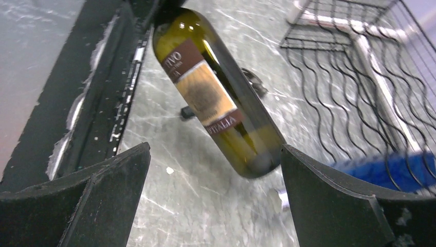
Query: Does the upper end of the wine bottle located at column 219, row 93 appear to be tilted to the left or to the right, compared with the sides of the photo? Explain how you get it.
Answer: Ends: upper column 164, row 8; lower column 269, row 171
Result: left
